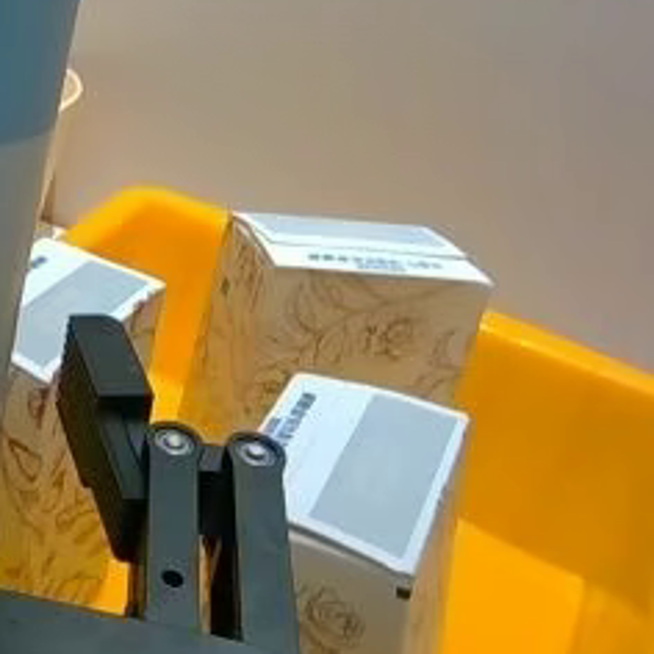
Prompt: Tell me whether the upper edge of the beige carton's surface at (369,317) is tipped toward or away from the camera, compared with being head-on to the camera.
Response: toward

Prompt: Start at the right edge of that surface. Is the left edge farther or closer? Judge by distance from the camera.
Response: closer

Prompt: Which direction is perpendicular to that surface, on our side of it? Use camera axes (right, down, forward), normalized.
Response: [0.38, 0.52, -0.77]

